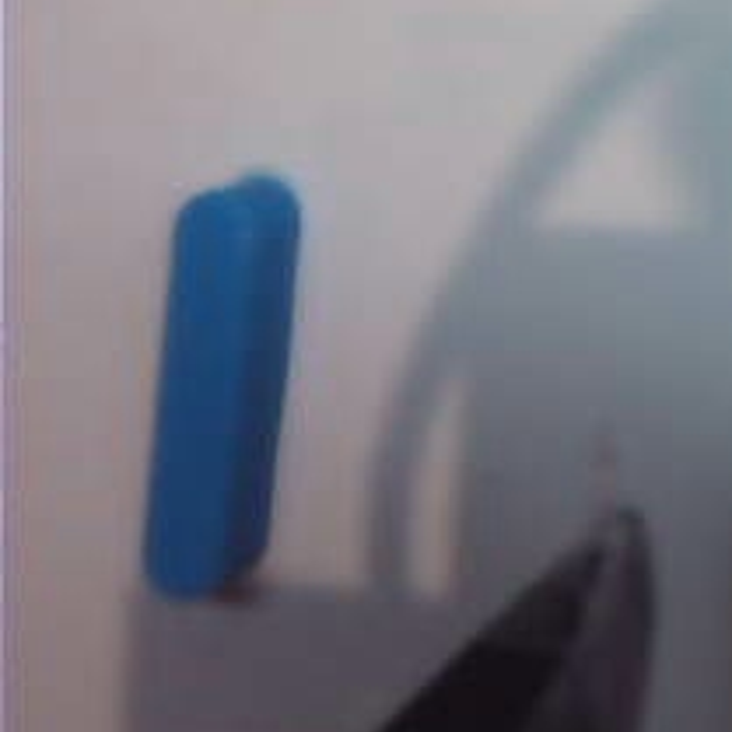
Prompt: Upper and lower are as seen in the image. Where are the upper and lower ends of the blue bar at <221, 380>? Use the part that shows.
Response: <243, 176> and <199, 595>

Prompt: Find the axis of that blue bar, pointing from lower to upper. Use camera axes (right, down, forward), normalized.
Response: [0.04, -0.98, -0.19]

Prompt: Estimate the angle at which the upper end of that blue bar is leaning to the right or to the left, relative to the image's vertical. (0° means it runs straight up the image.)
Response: 6 degrees right

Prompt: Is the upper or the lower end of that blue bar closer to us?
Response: upper

